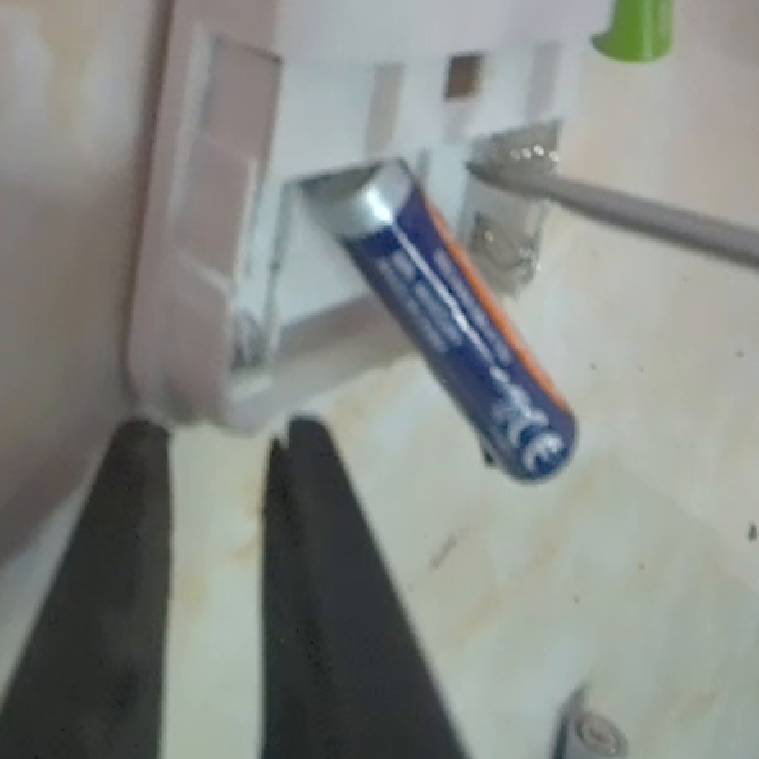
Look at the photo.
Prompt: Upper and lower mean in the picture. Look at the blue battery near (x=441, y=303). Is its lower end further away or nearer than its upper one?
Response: further away

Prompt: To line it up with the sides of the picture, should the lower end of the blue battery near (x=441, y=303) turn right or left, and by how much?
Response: turn it 34° left

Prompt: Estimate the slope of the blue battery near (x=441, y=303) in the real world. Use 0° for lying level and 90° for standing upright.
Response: 15°

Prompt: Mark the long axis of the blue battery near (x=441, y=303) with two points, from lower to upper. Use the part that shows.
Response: (x=556, y=471) and (x=339, y=155)

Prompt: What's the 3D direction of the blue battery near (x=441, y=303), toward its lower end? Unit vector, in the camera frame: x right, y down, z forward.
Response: (0.48, 0.57, 0.67)

